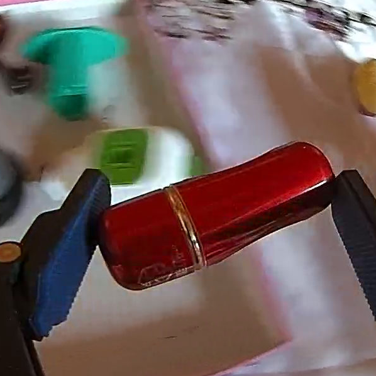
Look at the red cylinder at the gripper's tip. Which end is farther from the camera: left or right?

the right end

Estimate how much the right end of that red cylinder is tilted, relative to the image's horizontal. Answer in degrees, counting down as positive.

-23

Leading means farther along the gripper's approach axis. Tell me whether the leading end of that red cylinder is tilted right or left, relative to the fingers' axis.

right

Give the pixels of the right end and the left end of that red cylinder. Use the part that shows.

[329, 163] and [104, 258]

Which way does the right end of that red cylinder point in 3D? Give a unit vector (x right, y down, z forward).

[0.91, -0.35, 0.22]

